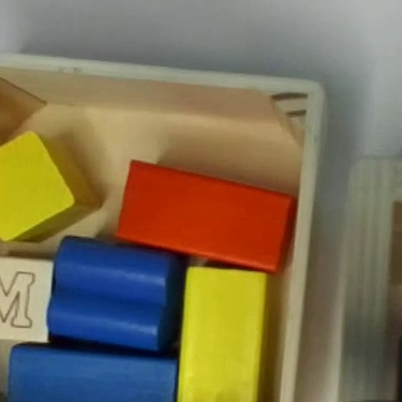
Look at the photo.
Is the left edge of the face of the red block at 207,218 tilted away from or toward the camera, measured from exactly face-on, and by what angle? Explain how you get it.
Normal (right, down, forward): (-0.13, -0.13, -0.98)
Result: Away by 7 deg
